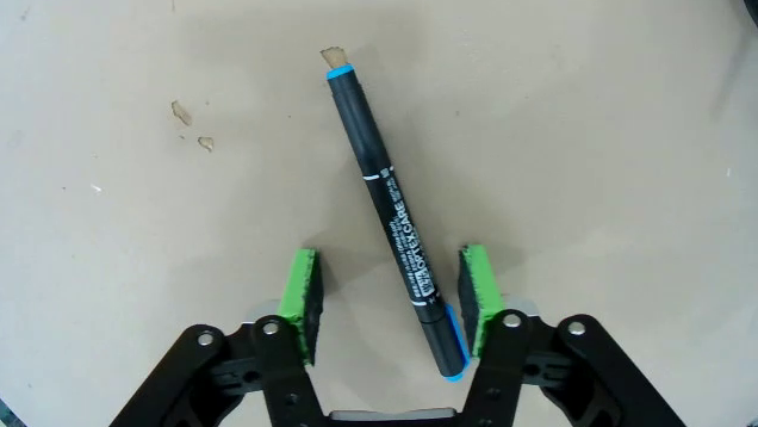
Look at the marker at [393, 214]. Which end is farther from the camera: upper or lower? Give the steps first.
Ends: lower [457, 379]; upper [330, 48]
Axis, upper to lower (right, down, forward): (0.35, 0.87, 0.34)
Result: the lower end

